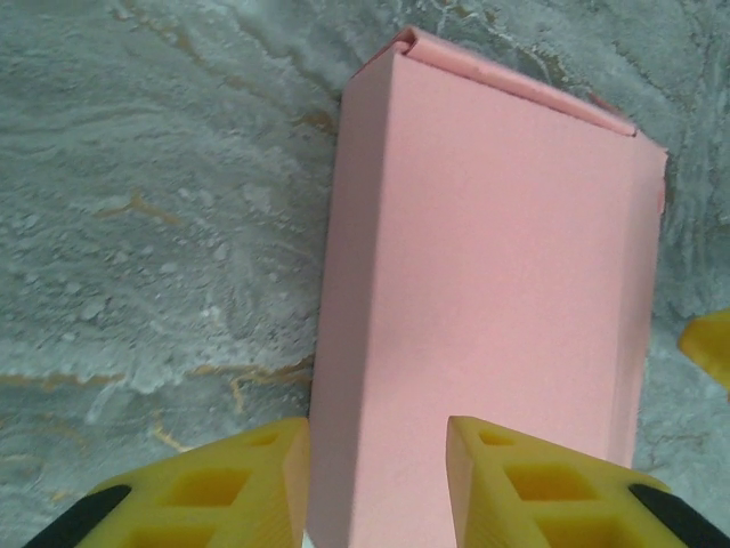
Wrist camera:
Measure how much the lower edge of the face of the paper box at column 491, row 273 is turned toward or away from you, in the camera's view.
Away by 4 degrees
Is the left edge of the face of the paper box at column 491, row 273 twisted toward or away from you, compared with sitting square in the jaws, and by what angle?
Toward by 28 degrees
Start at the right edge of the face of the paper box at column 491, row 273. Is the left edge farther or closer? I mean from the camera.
Closer
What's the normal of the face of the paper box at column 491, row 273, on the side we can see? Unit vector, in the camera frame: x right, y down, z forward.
x=0.44, y=0.05, z=-0.90
